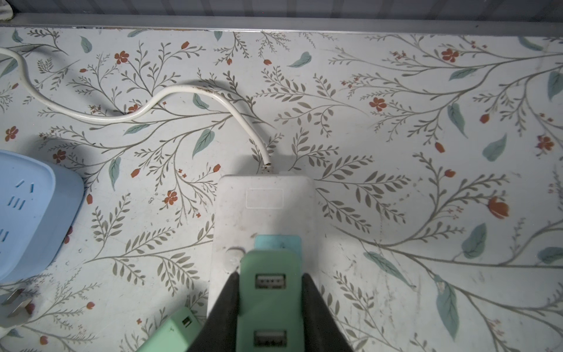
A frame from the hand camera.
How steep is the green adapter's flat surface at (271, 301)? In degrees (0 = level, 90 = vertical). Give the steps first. Normal (right, down, forward): (0.02, -0.31, -0.95)
Up: (-0.03, -0.24, -0.97)
Result: 5°
